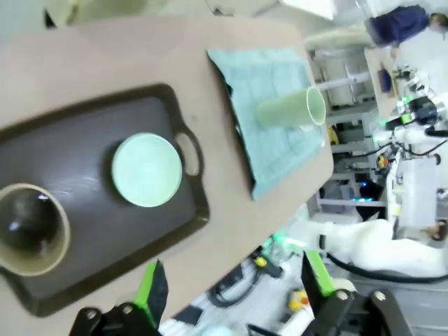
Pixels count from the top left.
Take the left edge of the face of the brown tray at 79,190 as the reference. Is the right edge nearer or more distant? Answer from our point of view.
more distant
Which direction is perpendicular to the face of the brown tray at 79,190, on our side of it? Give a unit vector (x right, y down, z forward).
(0.67, -0.03, -0.74)
